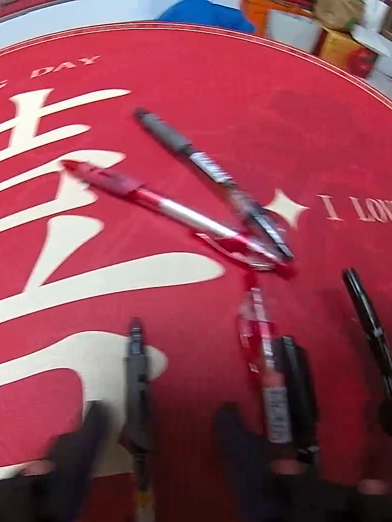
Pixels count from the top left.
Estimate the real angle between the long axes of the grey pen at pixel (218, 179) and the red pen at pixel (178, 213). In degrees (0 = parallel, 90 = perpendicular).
22°

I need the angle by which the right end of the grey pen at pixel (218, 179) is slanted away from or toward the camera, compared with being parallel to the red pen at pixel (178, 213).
14° toward

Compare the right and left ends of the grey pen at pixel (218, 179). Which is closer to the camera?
right

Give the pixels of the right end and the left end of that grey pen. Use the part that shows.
(293, 258) and (134, 110)

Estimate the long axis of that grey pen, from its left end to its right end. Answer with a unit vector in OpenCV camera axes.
(0.62, 0.74, -0.27)

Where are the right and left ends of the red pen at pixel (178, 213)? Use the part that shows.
(288, 277) and (61, 162)

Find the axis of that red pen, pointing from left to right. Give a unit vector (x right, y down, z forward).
(0.86, 0.49, -0.11)

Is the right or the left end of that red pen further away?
left

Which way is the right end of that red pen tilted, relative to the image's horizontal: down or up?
down

